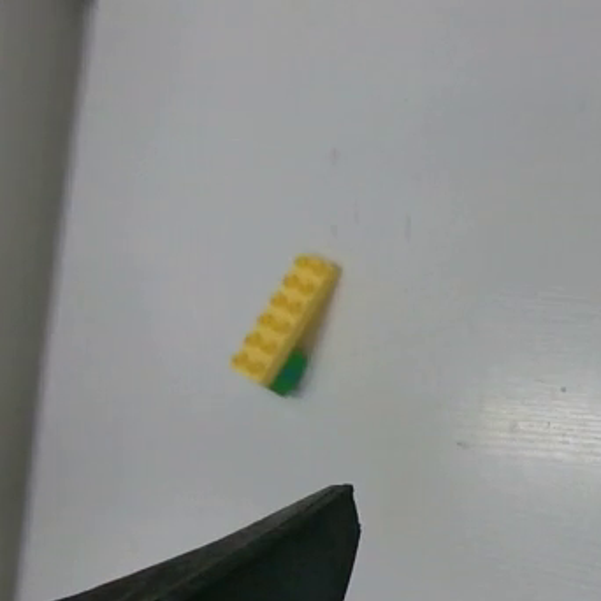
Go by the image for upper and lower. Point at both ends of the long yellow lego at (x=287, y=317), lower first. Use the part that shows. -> (x=248, y=378) and (x=325, y=257)
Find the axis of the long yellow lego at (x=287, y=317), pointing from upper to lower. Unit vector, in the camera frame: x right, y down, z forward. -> [-0.52, 0.85, -0.12]
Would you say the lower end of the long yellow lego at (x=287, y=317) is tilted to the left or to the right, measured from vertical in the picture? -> left
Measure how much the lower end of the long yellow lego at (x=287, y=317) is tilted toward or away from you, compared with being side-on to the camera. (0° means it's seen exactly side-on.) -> 5 deg toward
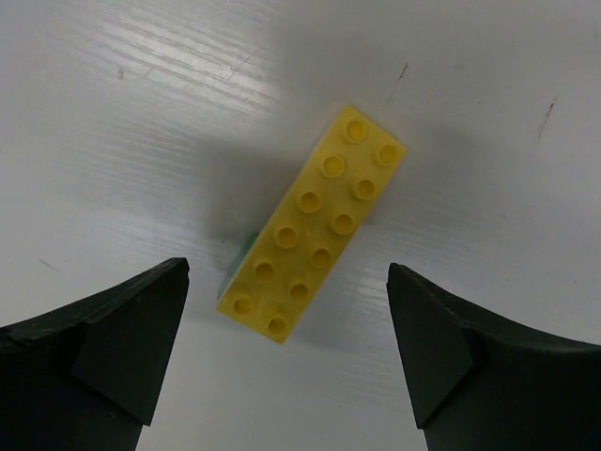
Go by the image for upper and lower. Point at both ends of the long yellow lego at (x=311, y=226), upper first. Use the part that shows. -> (x=379, y=123) and (x=244, y=328)
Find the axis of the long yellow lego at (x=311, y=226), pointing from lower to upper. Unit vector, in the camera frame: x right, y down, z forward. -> [0.55, -0.84, -0.03]
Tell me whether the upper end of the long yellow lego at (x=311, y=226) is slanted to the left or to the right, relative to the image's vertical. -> right
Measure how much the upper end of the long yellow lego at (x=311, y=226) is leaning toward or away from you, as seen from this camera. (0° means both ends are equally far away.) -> 1 deg toward
